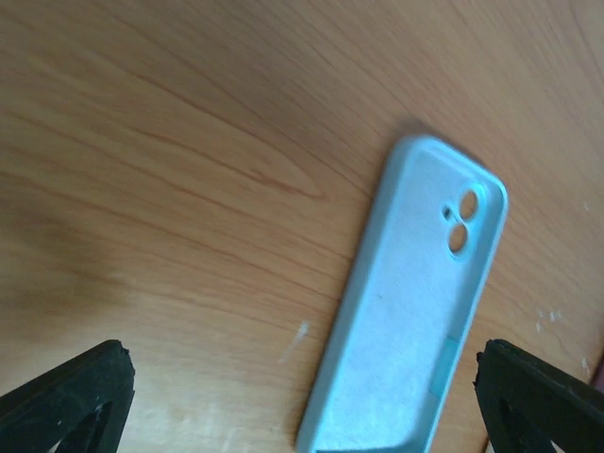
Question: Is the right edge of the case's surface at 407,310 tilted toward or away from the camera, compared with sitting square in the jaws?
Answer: Away from the camera.

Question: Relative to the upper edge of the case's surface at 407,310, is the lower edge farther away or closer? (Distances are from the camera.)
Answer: Farther away.

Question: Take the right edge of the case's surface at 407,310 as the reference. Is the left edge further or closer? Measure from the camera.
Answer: Closer.

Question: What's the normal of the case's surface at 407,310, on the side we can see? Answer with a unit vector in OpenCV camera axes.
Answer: x=0.50, y=0.16, z=-0.85

